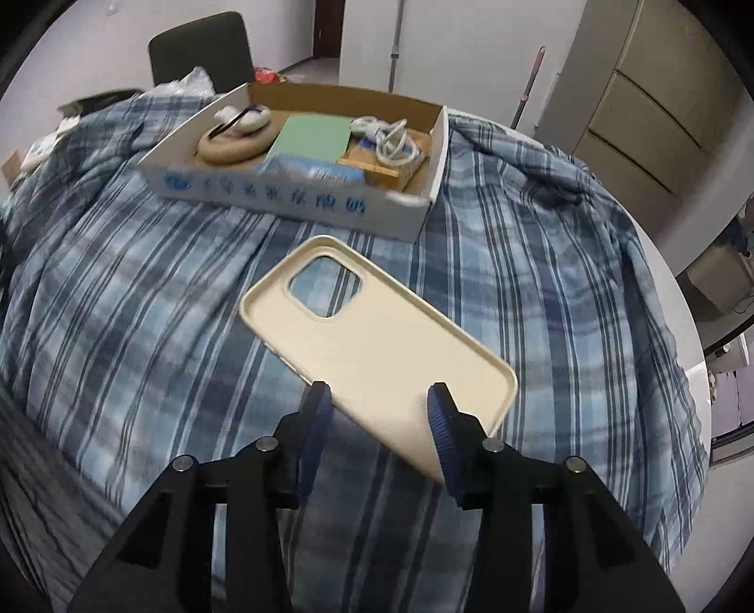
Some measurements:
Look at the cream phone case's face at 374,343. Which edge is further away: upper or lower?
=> Upper.
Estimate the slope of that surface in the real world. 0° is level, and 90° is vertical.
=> 1°.
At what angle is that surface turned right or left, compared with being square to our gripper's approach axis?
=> Right by 8°.
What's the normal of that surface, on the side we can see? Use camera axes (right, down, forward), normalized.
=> x=0.11, y=-0.50, z=-0.86
